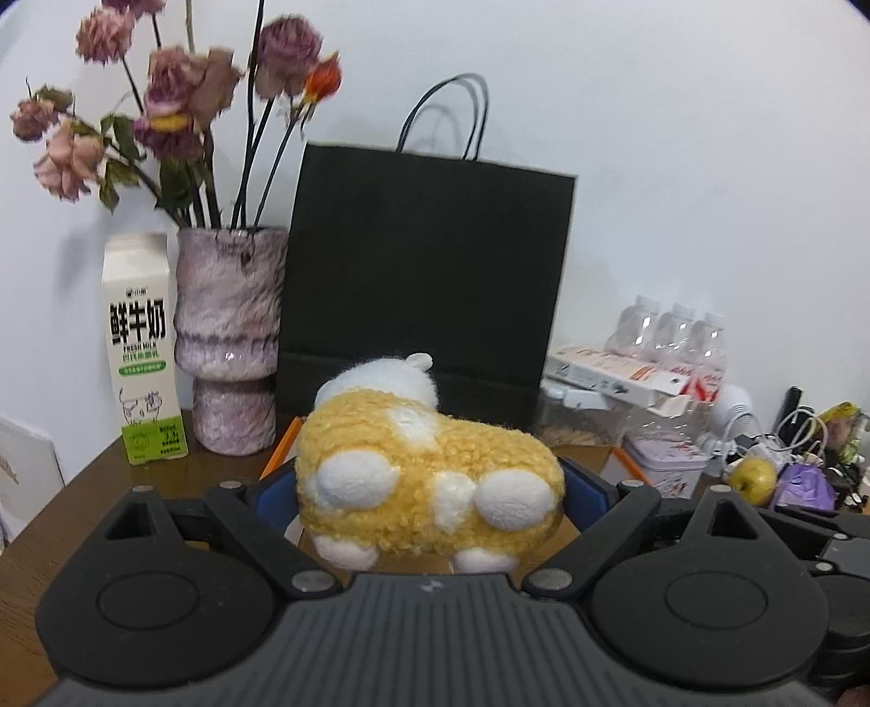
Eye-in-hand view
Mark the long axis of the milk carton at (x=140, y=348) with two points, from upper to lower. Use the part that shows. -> (x=135, y=234) and (x=159, y=460)
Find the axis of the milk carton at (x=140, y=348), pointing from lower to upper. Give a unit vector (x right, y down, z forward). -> [0.09, -0.96, -0.28]
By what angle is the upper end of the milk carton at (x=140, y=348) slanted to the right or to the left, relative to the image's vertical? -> Left by 6°.
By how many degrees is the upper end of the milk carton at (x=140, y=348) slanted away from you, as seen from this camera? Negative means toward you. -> -16
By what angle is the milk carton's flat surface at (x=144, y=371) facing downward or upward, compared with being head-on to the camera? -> Down by 19°.
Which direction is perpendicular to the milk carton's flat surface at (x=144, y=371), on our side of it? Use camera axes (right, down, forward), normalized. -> [0.65, 0.29, -0.71]
